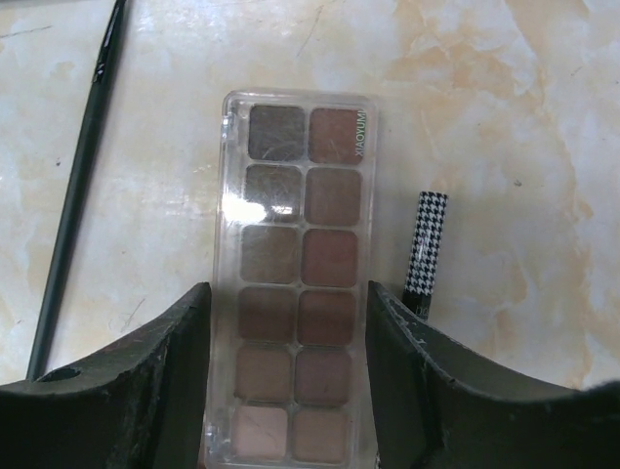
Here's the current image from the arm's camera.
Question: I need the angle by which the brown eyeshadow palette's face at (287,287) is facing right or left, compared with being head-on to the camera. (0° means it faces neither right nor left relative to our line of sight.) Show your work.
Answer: Normal (right, down, forward): (-0.01, 0.01, -1.00)
Result: Left by 4°

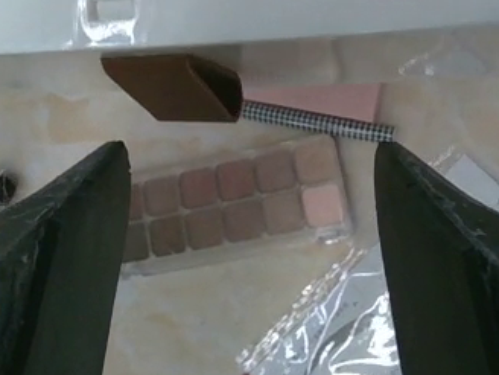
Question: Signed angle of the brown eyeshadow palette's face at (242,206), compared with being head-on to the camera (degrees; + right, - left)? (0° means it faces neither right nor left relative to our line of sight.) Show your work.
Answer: Normal (right, down, forward): (-0.29, 0.01, -0.96)
Result: -17

